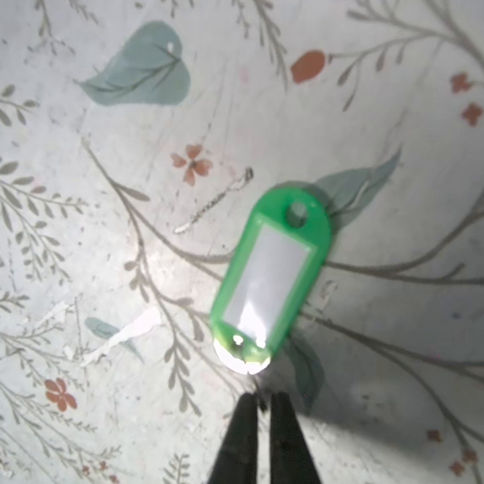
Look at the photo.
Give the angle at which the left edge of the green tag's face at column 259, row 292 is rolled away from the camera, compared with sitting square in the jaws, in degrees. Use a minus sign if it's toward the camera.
19
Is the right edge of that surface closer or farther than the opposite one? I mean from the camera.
Closer.
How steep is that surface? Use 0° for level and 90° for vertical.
3 degrees.
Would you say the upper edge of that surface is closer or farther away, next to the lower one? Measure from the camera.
Closer.
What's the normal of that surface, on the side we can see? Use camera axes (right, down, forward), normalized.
[-0.37, 0.25, -0.89]
